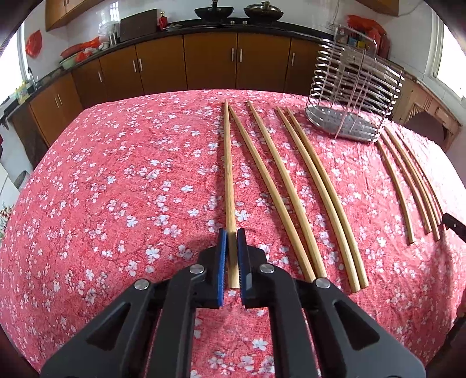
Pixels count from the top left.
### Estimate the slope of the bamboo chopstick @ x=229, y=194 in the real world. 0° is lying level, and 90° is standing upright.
0 degrees.

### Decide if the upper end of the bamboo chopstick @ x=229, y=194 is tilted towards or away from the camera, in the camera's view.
Away from the camera.

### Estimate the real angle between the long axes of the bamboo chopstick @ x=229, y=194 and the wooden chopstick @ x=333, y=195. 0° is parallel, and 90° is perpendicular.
2 degrees.

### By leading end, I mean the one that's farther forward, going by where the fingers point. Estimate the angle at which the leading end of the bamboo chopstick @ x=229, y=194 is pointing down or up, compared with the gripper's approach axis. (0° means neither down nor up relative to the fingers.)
Up by 37 degrees.

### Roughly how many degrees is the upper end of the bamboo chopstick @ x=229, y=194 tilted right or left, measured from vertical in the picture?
Left by 3 degrees.

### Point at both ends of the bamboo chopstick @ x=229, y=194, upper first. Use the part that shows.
x=225, y=99 and x=234, y=288

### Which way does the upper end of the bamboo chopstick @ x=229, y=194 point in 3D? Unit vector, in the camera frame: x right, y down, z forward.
(-0.05, -0.79, 0.61)

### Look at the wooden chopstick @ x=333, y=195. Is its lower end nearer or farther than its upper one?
Nearer.

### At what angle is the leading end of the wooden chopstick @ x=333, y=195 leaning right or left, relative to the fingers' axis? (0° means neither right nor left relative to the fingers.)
Left by 5 degrees.

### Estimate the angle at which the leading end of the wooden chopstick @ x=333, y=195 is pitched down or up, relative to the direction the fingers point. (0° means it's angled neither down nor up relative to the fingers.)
Up by 37 degrees.

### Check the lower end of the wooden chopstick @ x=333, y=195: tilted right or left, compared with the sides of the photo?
Right.

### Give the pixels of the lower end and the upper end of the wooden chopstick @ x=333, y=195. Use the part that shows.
x=364, y=288 and x=285, y=108

